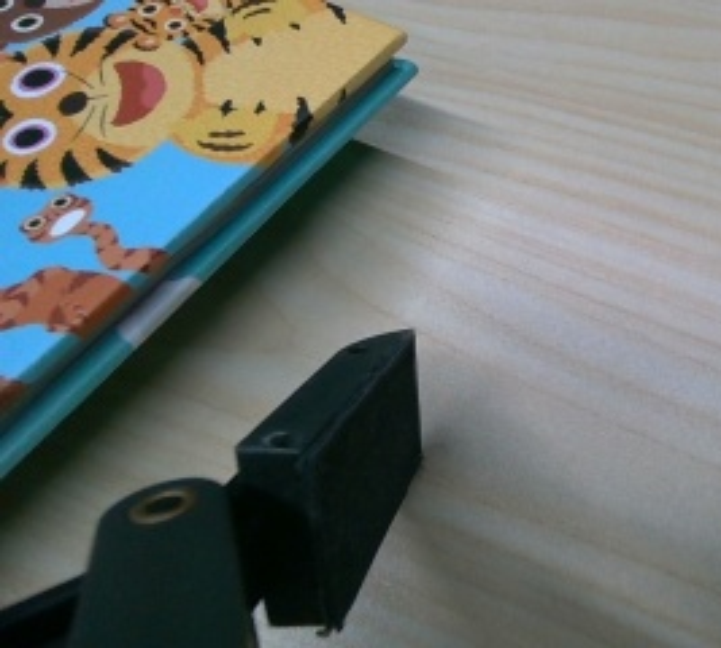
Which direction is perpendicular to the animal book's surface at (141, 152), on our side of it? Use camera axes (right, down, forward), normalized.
x=-0.27, y=-0.49, z=-0.83
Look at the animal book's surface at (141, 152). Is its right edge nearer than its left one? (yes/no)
Yes
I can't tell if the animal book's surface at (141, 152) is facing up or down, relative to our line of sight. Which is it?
Up
